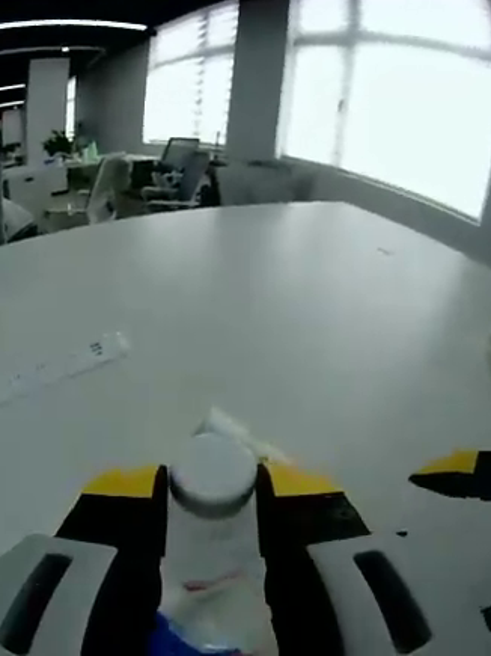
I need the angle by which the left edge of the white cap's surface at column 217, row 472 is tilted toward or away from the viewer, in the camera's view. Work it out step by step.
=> Normal (right, down, forward): [0.07, -0.89, -0.46]
Result: Toward by 2 degrees.
